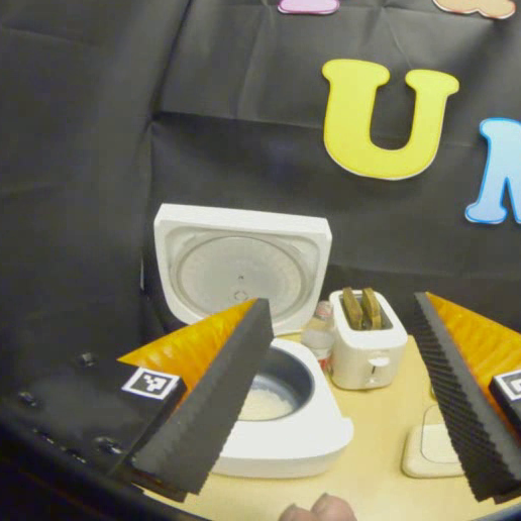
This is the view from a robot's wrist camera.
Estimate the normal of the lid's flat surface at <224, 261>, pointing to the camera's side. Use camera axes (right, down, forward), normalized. x=0.05, y=0.65, z=-0.76
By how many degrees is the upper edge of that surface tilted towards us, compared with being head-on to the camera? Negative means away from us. 41
